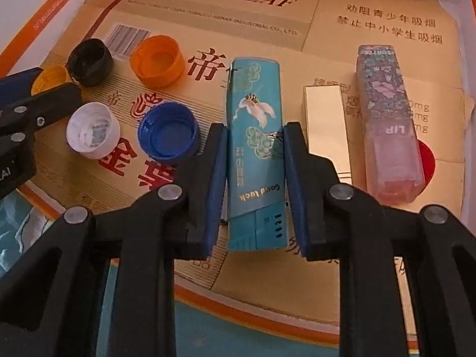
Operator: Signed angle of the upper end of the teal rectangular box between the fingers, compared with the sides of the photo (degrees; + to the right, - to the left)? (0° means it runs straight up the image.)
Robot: -1
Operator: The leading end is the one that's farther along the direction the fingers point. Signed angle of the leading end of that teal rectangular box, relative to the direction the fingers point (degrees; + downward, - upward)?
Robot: -42
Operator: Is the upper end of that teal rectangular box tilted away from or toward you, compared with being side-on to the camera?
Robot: Away from me
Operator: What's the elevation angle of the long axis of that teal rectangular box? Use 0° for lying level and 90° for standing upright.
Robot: 9 degrees
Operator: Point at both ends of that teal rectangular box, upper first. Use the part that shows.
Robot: x=254, y=57 and x=256, y=252
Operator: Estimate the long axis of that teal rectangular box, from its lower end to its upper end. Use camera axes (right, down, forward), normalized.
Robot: [0.01, -0.99, 0.16]
